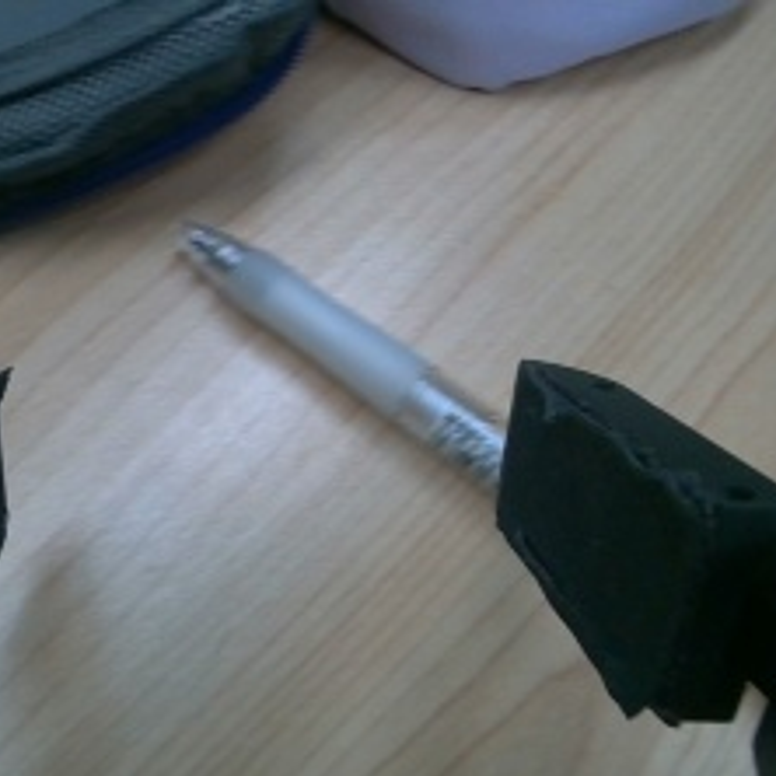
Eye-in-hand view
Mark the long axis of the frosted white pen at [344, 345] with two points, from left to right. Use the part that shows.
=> [183, 229] and [511, 467]
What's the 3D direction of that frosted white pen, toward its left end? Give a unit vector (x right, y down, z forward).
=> (-0.79, -0.59, 0.15)
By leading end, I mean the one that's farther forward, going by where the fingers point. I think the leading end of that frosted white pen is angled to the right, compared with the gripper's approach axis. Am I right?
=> nope
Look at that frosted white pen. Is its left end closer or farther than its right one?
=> farther
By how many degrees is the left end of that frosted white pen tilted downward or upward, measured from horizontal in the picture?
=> 36 degrees up
